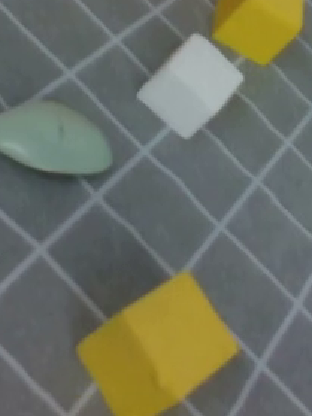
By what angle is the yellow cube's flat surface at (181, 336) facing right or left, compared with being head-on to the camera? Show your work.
Normal (right, down, forward): (0.51, -0.45, -0.73)
Result: 34 degrees right
